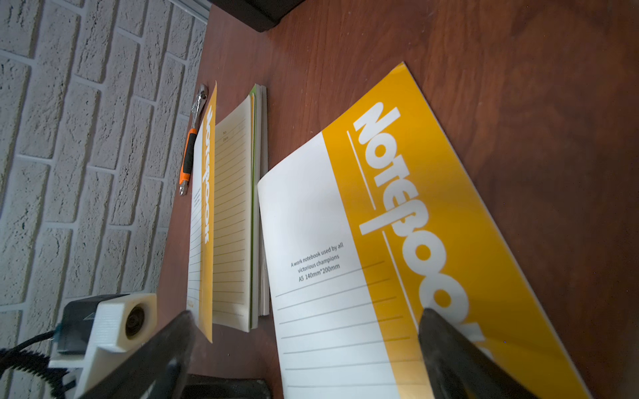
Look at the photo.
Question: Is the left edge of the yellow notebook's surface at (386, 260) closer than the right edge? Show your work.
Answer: Normal (right, down, forward): [-0.69, -0.15, -0.71]
Result: no

